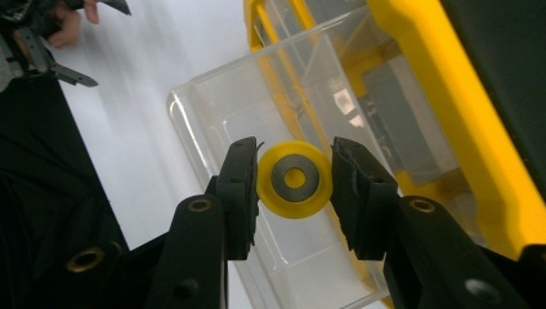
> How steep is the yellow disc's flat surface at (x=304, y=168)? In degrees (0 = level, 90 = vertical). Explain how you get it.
Normal (right, down, forward): [-0.07, -0.28, -0.96]
Up: [0.07, -0.07, -1.00]
Result: 15°
